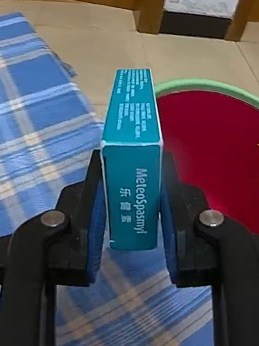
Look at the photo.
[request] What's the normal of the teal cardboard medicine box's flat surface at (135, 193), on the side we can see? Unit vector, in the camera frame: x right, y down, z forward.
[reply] x=-0.04, y=0.52, z=-0.85
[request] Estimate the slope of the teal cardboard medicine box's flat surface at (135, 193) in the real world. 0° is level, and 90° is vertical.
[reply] 65 deg
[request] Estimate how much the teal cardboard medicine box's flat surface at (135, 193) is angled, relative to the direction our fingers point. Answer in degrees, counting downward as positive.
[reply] -1
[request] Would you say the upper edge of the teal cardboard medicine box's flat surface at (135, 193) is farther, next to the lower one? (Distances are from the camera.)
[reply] nope
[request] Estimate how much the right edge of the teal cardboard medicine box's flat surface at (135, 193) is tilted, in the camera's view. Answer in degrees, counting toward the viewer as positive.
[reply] 1
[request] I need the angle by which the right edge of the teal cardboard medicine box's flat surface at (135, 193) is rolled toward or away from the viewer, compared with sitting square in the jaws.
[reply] toward by 1 deg
